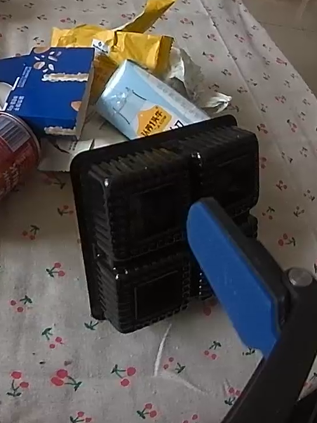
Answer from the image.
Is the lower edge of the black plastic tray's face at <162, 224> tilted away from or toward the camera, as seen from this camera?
away from the camera
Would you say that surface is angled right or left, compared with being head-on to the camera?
right
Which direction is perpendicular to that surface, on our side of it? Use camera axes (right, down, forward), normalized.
x=0.49, y=0.29, z=-0.82
